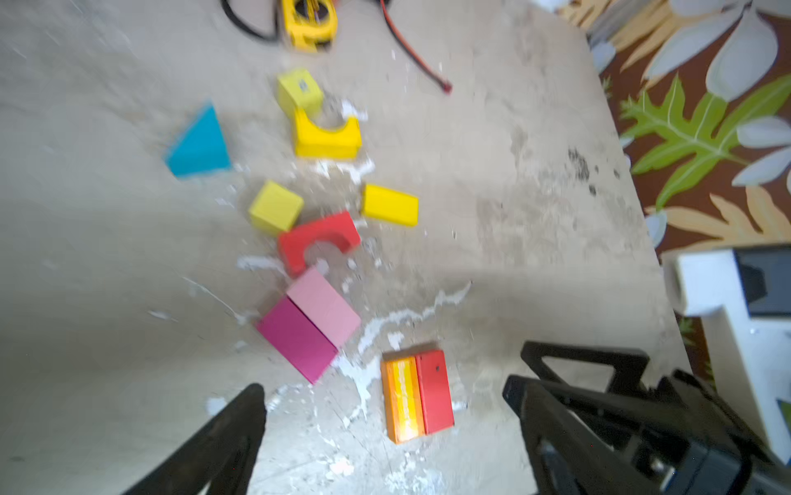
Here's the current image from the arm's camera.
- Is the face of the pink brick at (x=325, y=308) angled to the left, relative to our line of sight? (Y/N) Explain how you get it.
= Normal (right, down, forward): (0.40, -0.26, -0.88)
Result: N
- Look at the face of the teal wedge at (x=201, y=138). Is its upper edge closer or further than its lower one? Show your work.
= Normal (right, down, forward): (0.37, -0.26, -0.89)
Result: further
